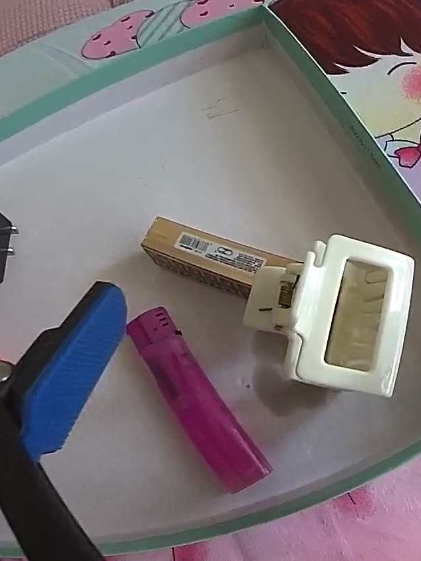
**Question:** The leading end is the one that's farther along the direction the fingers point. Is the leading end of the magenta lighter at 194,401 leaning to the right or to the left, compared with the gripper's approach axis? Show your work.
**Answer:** Ends: upper 146,311; lower 250,485
Axis, lower to upper (right, down, forward): (-0.47, -0.81, 0.35)
Fingers: (0.18, -0.51, 0.84)
Result: Left

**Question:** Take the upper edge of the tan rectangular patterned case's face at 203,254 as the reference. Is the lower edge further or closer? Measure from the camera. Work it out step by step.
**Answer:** Normal (right, down, forward): (-0.25, -0.35, -0.90)
Result: Closer

